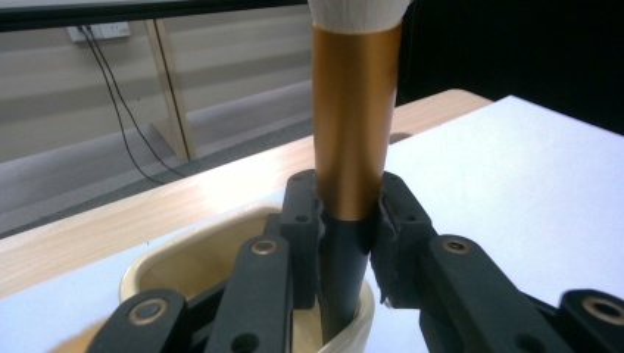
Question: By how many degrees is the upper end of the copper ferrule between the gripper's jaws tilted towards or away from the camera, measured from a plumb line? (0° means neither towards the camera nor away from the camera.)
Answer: 4° away from the camera.

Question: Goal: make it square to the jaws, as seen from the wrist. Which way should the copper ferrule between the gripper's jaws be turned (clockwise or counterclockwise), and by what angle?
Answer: Turn it 2° counterclockwise.

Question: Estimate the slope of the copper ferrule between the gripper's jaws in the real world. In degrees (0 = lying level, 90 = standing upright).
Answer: 85°.

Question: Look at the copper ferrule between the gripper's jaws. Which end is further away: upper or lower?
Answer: The lower end.

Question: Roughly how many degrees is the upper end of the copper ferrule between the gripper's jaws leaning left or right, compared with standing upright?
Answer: 3° right.

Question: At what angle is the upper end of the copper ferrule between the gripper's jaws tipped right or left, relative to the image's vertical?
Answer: 6° right.

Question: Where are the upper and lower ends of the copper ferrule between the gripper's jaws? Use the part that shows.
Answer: (x=362, y=23) and (x=340, y=219)

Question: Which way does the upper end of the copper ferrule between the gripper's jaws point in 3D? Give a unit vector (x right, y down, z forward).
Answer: x=0.04, y=-0.85, z=-0.52

